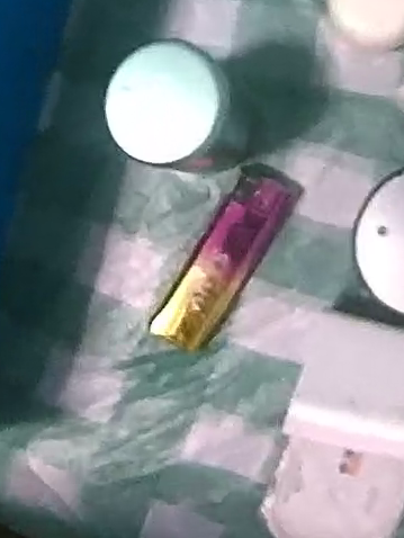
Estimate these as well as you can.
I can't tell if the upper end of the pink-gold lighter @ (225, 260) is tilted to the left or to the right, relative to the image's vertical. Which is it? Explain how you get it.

Ends: upper (277, 171); lower (172, 347)
Result: Right.

